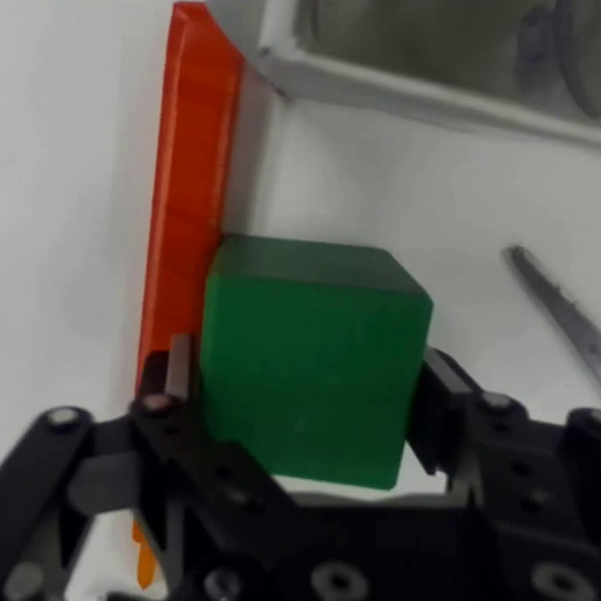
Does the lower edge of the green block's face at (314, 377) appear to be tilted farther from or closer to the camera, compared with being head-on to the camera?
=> farther from the camera
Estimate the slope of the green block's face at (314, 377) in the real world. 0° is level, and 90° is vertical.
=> 3°
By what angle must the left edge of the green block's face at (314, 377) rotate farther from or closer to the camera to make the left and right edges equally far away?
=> turn it 6° farther from the camera
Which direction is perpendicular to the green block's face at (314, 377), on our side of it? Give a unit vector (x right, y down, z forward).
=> x=0.08, y=0.28, z=-0.96
